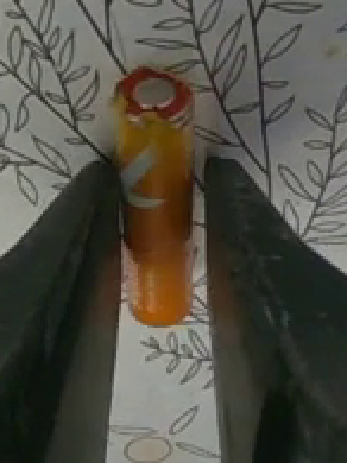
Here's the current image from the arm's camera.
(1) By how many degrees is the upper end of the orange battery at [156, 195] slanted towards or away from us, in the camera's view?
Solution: 41° towards
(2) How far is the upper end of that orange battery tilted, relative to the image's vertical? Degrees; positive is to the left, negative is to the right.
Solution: 3
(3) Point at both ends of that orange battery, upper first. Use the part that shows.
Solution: [150, 69] and [163, 324]
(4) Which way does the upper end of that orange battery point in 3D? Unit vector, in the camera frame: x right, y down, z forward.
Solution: [-0.03, -0.74, -0.68]
